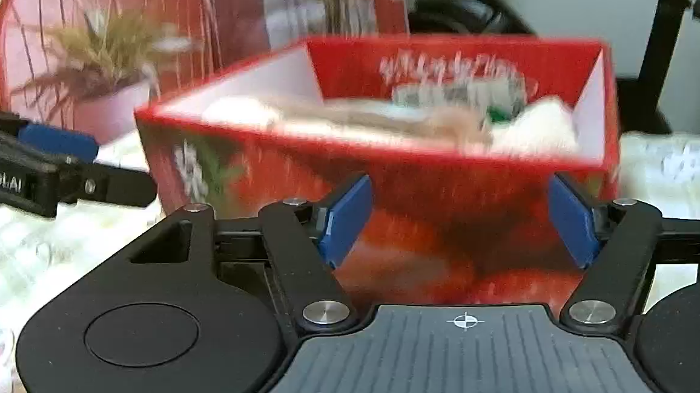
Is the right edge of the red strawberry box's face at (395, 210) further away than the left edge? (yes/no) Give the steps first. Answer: Normal (right, down, forward): [-0.50, 0.49, -0.72]
Result: No.
